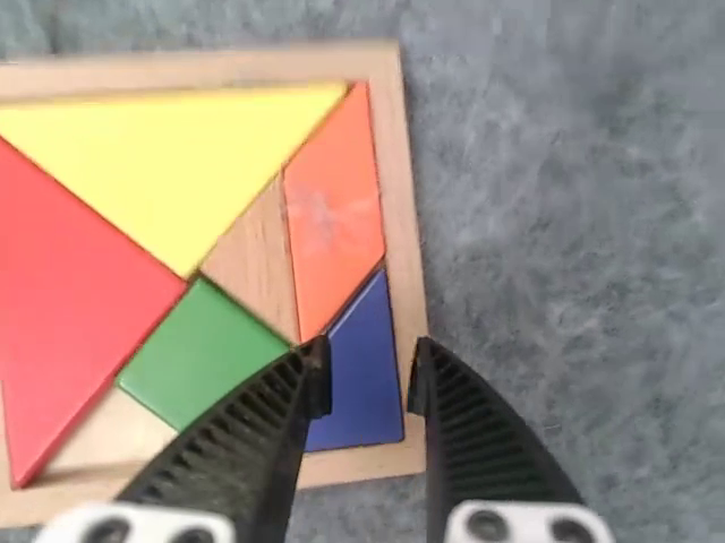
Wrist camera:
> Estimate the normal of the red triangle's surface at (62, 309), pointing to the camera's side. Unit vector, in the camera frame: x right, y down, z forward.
(0.09, 0.00, -1.00)
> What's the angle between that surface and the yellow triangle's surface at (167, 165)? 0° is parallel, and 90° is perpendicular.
3°
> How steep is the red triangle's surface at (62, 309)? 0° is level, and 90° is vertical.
1°
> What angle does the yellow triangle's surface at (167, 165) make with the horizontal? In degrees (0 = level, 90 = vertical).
2°
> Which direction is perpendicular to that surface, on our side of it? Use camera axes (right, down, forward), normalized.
(0.12, -0.03, -0.99)
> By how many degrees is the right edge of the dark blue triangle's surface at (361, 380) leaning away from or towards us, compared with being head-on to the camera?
away by 4°
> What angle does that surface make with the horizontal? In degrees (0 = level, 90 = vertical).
1°
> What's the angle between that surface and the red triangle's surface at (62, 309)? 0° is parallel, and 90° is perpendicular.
1°
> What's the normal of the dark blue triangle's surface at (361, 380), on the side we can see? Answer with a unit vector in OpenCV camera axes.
(0.08, -0.02, -1.00)
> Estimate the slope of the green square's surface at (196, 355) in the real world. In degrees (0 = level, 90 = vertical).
2°
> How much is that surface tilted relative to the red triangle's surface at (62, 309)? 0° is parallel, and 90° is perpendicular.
1°
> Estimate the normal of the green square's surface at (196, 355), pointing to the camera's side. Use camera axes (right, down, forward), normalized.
(0.11, -0.01, -0.99)
